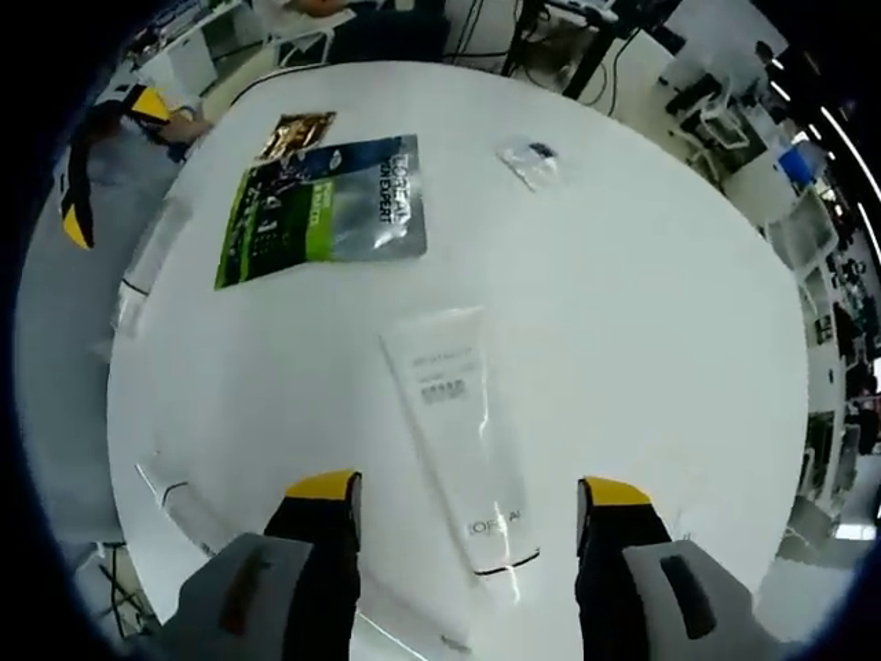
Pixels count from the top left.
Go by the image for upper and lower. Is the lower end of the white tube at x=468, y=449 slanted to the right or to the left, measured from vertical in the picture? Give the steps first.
Ends: lower x=515, y=579; upper x=424, y=315
Result: right
